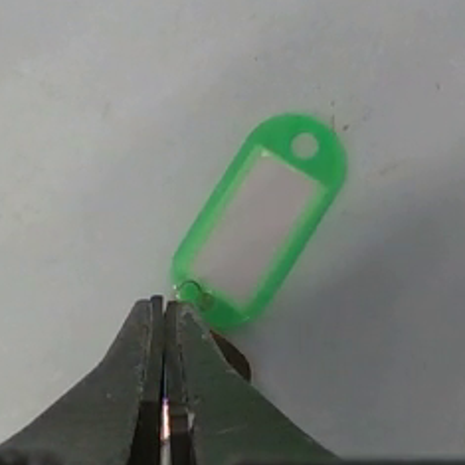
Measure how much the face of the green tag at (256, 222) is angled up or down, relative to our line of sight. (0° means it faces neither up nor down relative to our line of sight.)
up by 10 degrees
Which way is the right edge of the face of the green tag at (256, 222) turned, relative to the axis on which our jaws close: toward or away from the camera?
toward
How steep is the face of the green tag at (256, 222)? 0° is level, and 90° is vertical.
1 degree
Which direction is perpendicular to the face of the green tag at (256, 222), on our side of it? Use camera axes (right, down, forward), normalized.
(-0.08, -0.17, -0.98)
